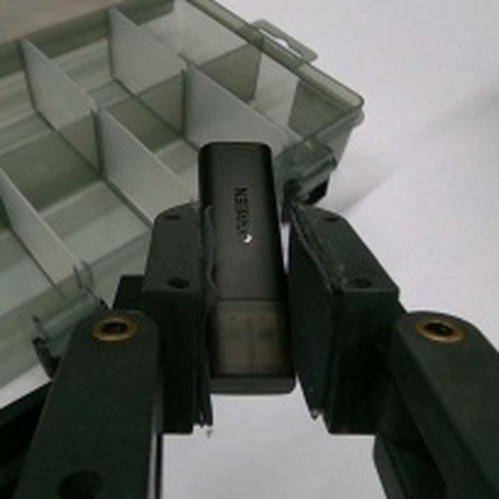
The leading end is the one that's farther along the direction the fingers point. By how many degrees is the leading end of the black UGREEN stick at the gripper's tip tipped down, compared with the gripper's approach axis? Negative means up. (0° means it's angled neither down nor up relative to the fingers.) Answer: -40
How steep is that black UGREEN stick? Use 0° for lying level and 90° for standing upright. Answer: 4 degrees.
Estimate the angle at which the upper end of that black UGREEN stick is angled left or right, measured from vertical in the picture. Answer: 4 degrees left.
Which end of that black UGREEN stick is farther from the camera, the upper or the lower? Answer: Upper.
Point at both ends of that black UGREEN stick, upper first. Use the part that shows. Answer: column 237, row 143 and column 256, row 394
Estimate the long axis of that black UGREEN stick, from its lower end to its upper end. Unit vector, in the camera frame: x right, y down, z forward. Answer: [-0.07, -0.84, 0.54]
